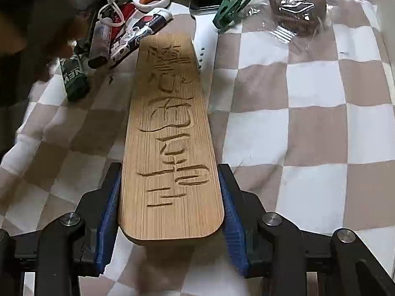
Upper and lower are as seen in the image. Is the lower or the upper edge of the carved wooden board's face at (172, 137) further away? upper
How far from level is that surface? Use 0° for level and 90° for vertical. 17 degrees
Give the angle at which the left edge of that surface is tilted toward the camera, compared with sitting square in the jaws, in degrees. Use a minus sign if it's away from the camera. -4
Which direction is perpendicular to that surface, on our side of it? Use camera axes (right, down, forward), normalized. (0.02, -0.58, -0.82)
